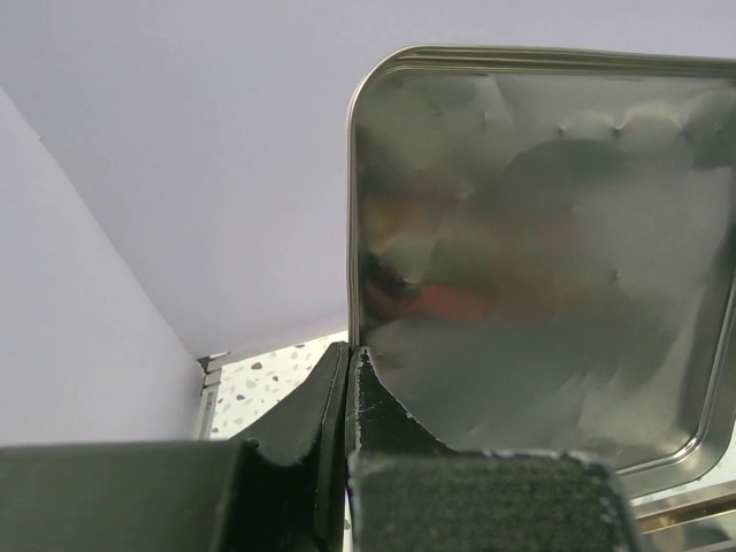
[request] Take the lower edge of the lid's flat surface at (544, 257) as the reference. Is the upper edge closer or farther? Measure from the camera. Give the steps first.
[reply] Normal (right, down, forward): [0.27, 0.30, -0.92]
Result: Closer.
